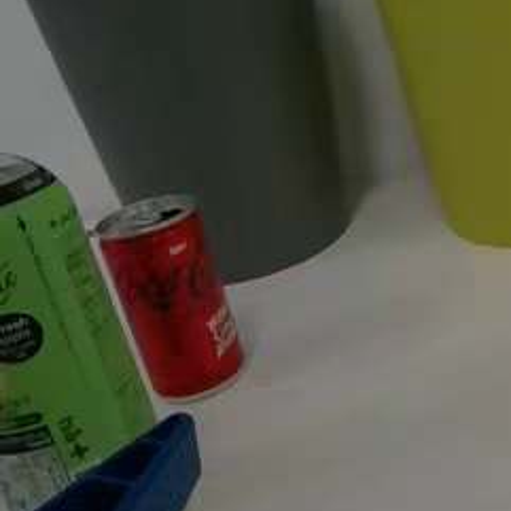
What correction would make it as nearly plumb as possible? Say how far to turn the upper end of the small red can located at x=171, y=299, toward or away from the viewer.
0°
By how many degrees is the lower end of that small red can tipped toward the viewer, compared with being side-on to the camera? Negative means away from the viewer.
-23
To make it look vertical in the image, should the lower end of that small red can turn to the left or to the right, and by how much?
turn it left by 18°
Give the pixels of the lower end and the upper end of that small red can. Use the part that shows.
x=202, y=396 and x=141, y=202
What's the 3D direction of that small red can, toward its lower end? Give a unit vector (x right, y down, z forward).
x=0.24, y=0.90, z=0.37
